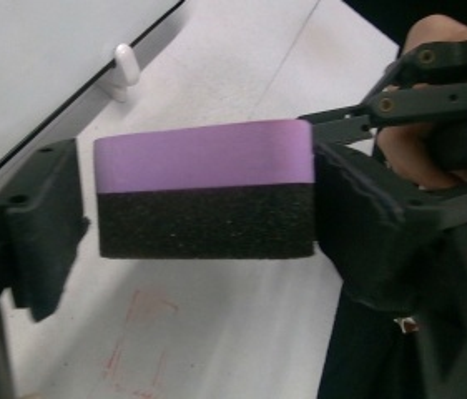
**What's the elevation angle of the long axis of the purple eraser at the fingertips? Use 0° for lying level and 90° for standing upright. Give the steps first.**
Ends: left <94, 167>; right <311, 151>
Axis, right to left (right, down, forward): (-1.00, 0.06, -0.01)
Up: (0.52, -0.39, -0.76)
Result: 32 deg

